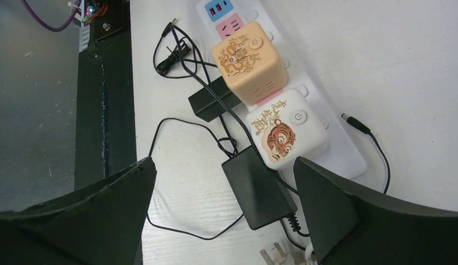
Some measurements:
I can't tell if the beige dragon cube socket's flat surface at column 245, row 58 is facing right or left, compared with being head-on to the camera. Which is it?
Left.
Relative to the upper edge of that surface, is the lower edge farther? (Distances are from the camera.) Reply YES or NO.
NO
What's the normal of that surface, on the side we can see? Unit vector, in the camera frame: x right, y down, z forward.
(-0.38, -0.21, -0.90)
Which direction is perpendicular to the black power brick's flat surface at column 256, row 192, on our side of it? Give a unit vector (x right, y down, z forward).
(-0.43, -0.18, -0.89)
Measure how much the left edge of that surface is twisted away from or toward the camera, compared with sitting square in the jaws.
Away by 25 degrees.
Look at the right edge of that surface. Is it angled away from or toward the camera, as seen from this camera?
Toward.
